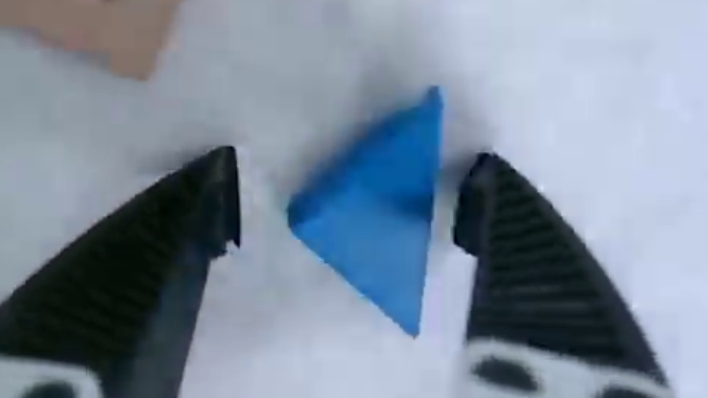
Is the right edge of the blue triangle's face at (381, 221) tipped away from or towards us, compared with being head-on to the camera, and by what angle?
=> Away from us by 11°.
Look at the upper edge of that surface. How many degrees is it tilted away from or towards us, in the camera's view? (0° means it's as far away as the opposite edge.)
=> Towards us by 34°.
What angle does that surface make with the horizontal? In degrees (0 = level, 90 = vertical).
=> 4°.
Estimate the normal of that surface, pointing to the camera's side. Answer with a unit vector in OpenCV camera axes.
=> (0.12, 0.52, -0.84)
